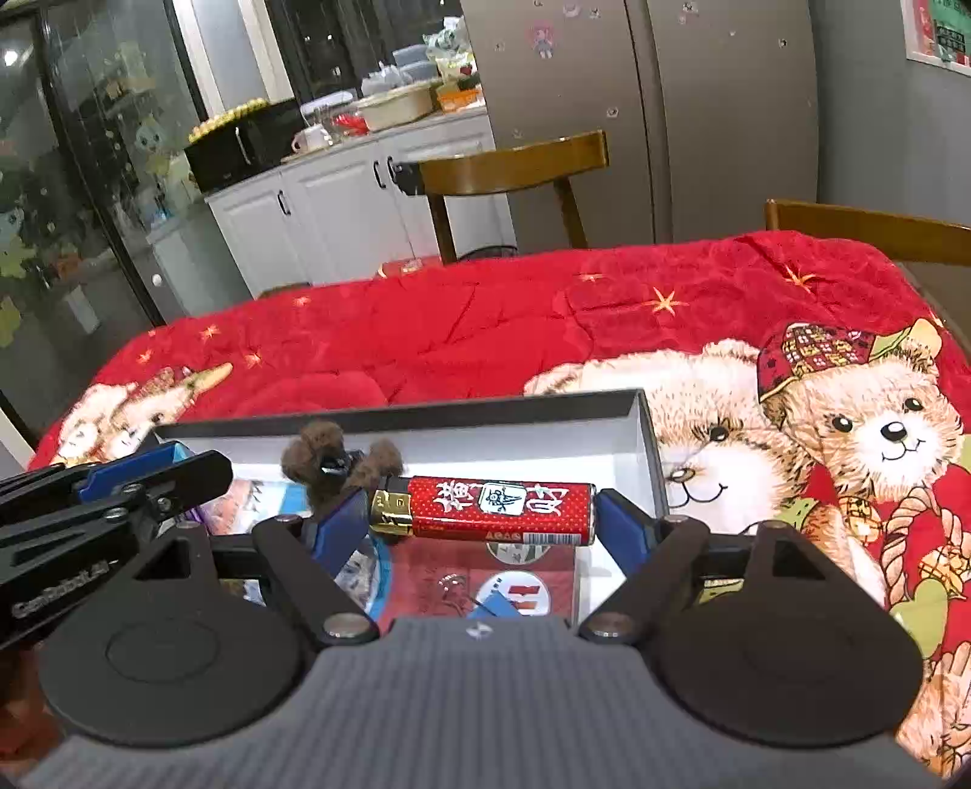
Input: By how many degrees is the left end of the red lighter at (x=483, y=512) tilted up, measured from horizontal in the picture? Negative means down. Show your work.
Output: Ends: left (x=371, y=498); right (x=595, y=520)
Result: 6
